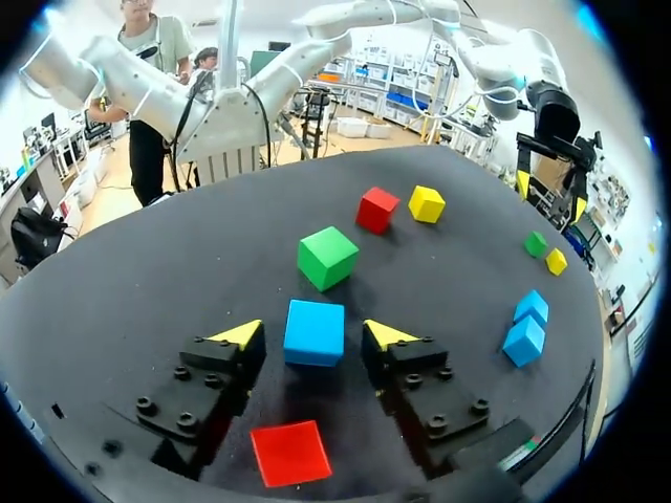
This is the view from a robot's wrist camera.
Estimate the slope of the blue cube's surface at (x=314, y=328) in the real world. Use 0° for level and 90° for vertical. 4 degrees
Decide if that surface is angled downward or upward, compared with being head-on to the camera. Up
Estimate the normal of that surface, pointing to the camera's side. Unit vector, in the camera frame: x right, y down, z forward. [0.12, -0.64, -0.76]
